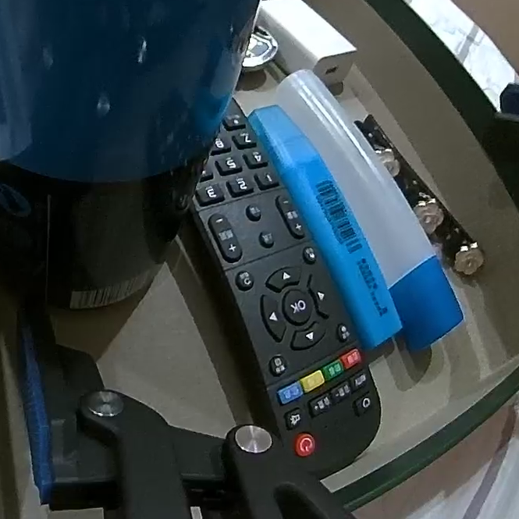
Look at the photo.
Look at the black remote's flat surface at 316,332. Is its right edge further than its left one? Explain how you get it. Normal (right, down, forward): (0.42, -0.41, -0.81)
Result: yes
